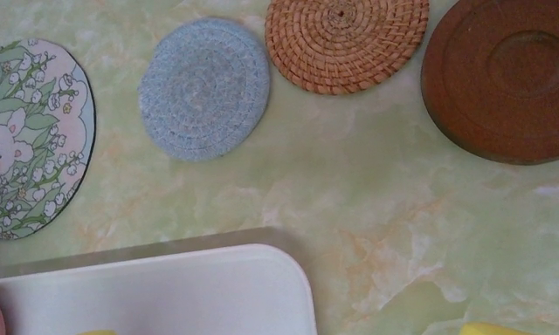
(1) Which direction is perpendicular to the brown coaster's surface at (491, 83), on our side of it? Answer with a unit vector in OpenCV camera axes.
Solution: [-0.27, -0.21, -0.94]
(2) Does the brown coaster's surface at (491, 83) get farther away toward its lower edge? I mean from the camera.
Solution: No
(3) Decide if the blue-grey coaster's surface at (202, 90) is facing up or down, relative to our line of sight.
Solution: Up
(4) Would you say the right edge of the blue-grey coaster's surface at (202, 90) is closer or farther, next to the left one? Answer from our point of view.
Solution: Closer
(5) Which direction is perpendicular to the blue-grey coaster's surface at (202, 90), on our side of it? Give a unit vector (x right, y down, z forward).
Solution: [-0.27, -0.24, -0.93]
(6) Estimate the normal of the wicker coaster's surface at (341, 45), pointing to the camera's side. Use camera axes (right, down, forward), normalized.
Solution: [-0.28, -0.22, -0.93]
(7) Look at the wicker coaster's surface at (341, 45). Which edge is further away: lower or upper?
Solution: Upper
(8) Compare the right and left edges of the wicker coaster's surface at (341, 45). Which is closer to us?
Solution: Right
